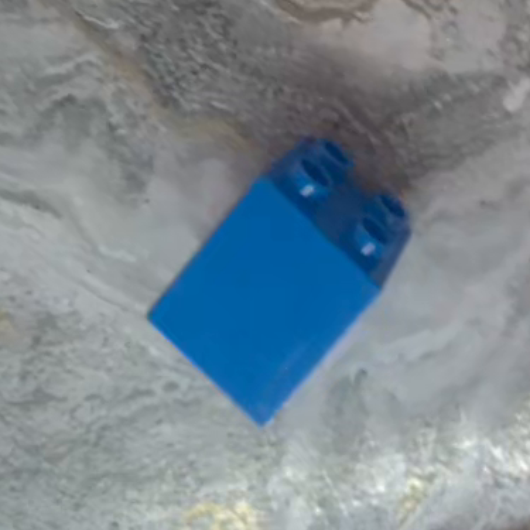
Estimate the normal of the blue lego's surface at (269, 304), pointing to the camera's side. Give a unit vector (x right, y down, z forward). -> [-0.32, 0.31, -0.89]
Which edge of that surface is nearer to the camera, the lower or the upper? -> the upper edge
